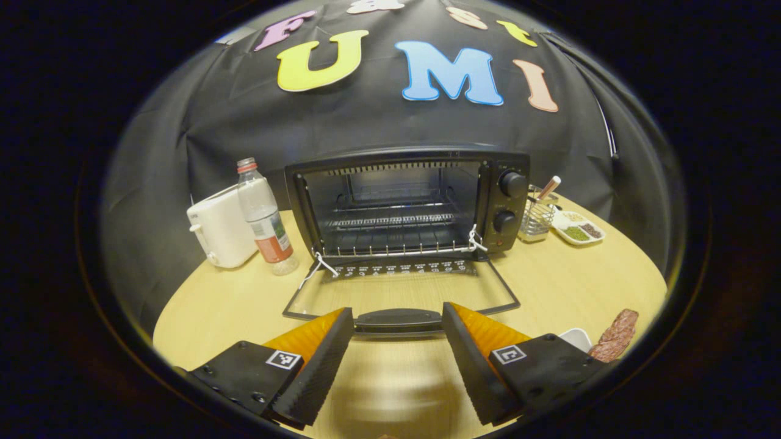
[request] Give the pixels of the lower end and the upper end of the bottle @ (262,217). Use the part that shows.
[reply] (289,272) and (244,159)
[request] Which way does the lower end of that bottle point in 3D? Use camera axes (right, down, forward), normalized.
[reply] x=0.11, y=0.90, z=0.43
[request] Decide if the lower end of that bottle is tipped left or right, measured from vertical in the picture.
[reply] right
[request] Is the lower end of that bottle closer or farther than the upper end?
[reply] farther
